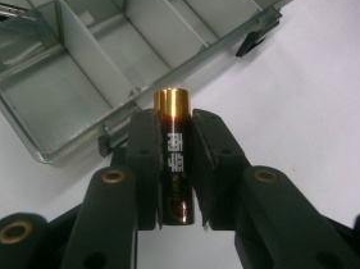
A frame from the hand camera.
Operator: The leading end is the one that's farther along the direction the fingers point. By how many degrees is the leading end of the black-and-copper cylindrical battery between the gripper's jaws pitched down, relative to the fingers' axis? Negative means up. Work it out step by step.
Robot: Ends: upper column 176, row 88; lower column 177, row 224
Axis, lower to upper (right, down, forward): (-0.01, -0.98, 0.18)
Fingers: (-0.11, -0.36, 0.92)
Result: -58
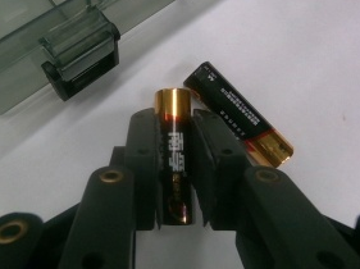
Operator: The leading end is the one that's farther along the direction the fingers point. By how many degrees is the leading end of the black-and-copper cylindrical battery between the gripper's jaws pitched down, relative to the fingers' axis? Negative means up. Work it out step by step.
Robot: Ends: upper column 172, row 88; lower column 178, row 224
Axis, lower to upper (right, down, forward): (-0.05, -1.00, 0.08)
Fingers: (-0.11, -0.36, 0.92)
Result: -64
